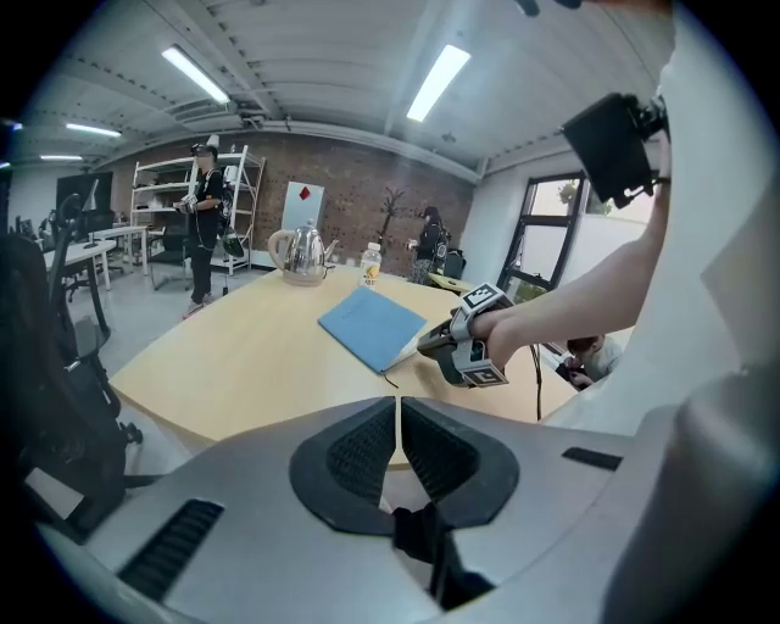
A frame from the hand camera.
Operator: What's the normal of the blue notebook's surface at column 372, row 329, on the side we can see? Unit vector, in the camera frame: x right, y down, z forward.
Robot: (-0.21, -0.62, -0.76)
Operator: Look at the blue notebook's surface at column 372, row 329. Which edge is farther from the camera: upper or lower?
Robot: The upper edge
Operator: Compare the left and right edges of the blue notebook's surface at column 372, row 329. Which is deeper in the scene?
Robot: The left edge
